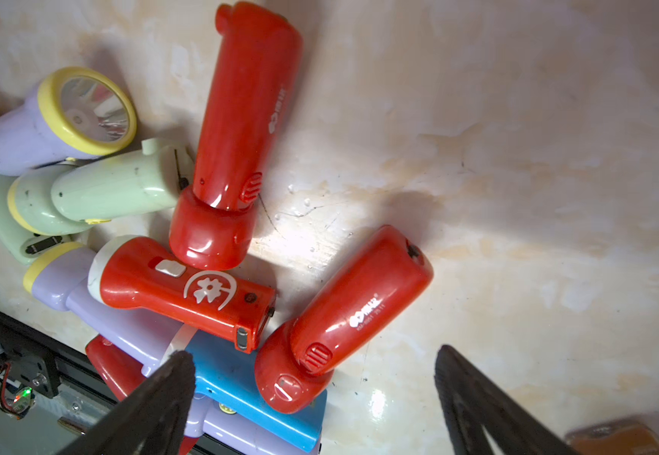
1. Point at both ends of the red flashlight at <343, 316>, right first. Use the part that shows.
<415, 245> and <263, 397>
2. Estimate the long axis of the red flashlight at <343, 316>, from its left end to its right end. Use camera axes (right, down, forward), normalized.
[0.62, -0.71, -0.34]
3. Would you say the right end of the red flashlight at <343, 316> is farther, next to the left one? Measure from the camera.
No
